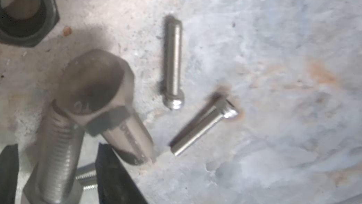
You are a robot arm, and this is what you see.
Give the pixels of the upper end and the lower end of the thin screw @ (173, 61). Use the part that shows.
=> (173, 16) and (173, 109)
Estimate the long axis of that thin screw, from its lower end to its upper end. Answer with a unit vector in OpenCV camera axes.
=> (0.06, -0.70, -0.71)
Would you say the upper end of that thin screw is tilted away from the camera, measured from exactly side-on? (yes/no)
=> no
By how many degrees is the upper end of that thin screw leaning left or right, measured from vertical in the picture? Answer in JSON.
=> {"direction": "none", "degrees": 0}
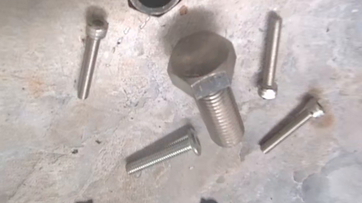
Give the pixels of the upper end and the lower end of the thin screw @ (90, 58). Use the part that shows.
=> (97, 18) and (81, 99)
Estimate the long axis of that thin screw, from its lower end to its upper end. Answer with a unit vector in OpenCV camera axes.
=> (0.29, -0.75, -0.59)
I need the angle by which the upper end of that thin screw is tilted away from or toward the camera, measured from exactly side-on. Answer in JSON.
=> {"direction": "toward", "degrees": 35}
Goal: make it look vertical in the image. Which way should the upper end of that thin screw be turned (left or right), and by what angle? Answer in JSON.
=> {"turn": "left", "degrees": 11}
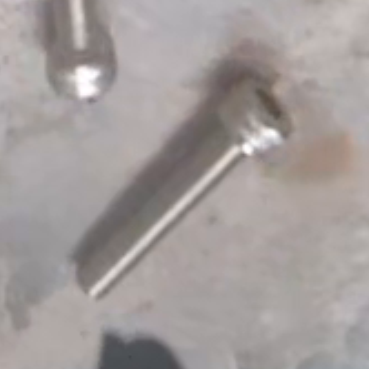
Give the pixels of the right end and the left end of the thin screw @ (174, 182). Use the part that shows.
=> (269, 87) and (76, 279)
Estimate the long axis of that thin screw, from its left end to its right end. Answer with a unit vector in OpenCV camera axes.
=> (0.69, -0.60, -0.40)
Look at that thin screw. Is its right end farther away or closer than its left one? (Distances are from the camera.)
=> closer
